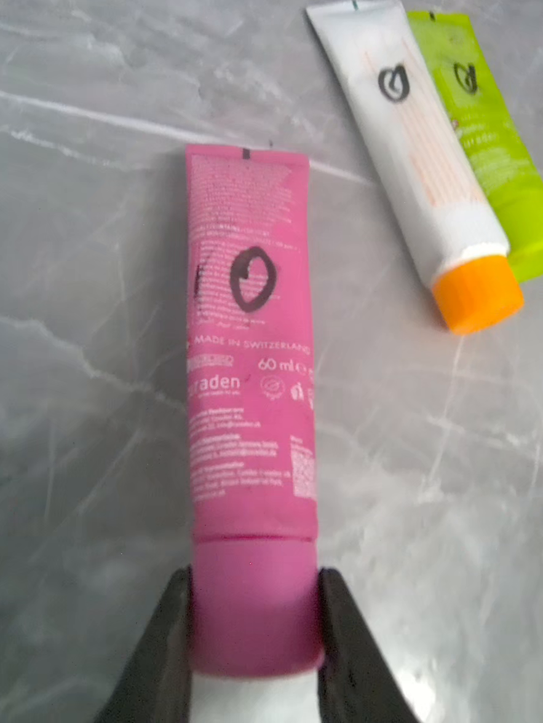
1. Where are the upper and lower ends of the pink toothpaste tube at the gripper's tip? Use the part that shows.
x=248, y=144 and x=256, y=677
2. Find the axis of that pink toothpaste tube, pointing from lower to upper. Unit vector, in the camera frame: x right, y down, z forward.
x=-0.03, y=-0.92, z=0.40
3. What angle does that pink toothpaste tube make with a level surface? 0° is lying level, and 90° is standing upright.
7°
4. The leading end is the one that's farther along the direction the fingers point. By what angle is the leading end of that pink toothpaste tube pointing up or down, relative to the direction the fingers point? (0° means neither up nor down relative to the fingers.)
up by 39°
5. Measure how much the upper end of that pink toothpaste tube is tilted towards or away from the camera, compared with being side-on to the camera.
away by 26°
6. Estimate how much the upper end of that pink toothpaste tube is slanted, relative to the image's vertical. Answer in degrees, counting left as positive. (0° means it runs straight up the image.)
1
